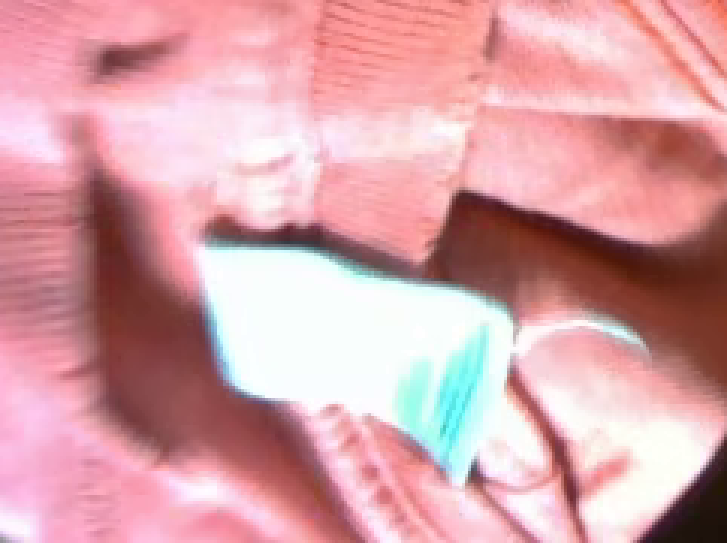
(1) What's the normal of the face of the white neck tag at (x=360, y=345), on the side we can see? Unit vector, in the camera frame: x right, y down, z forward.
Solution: [-0.31, 0.71, -0.63]
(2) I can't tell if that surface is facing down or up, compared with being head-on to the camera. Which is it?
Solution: Down.
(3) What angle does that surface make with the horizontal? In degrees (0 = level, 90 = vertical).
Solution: 9 deg.
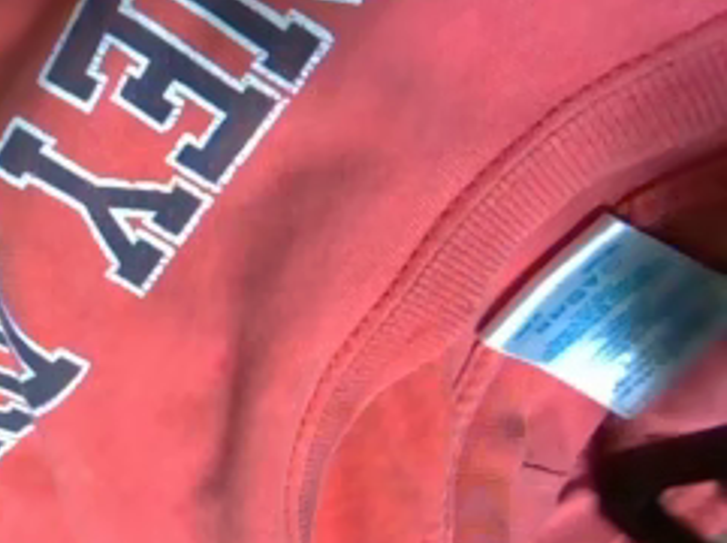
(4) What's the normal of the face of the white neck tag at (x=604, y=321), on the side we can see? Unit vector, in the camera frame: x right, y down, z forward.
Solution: [0.38, 0.36, -0.85]
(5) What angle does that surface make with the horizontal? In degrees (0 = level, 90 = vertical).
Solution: 9 deg.
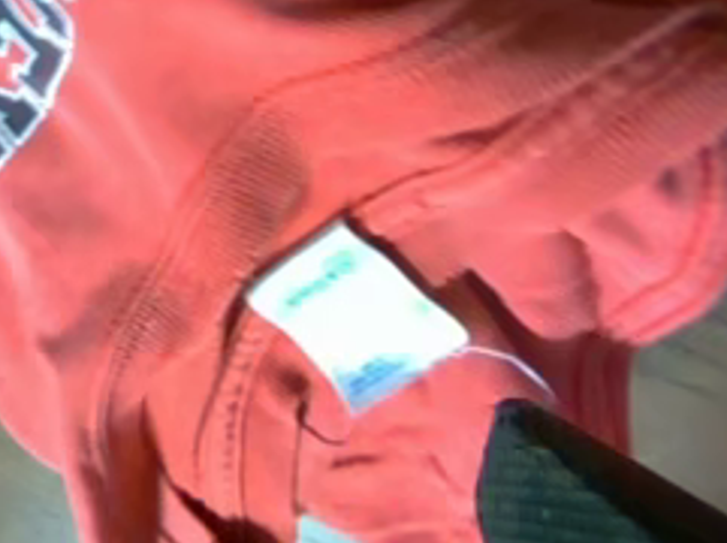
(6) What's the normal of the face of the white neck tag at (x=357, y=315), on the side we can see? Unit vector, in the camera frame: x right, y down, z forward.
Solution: [-0.10, 0.47, -0.88]
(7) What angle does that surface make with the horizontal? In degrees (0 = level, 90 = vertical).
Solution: 7 deg.
